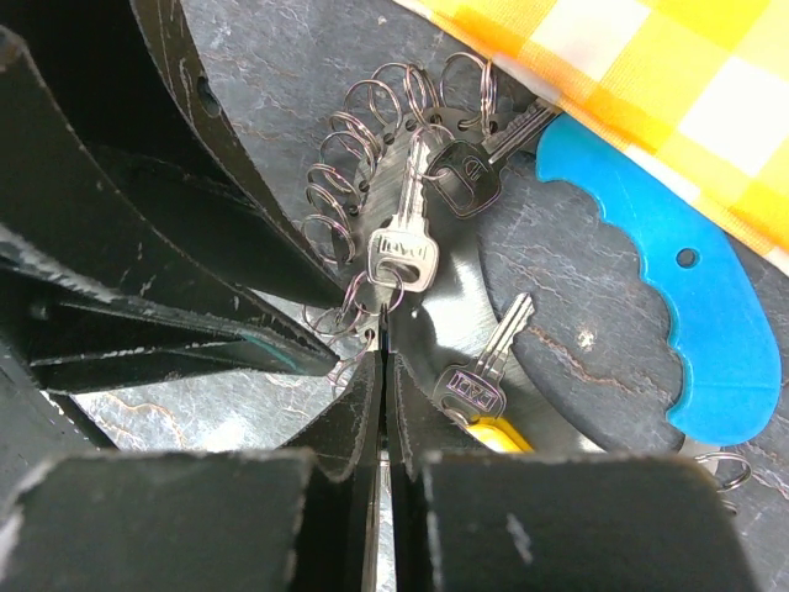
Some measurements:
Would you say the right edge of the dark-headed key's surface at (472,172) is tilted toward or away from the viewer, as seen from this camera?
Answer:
toward the viewer
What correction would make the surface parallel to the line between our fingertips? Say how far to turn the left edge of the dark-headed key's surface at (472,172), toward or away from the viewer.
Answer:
turn it 18° toward the viewer
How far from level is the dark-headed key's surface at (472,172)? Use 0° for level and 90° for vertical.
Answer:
3°
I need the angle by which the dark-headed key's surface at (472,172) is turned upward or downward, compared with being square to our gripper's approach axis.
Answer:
41° upward
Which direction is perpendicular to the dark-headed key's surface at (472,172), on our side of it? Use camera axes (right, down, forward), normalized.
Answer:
[-0.29, 0.14, -0.94]
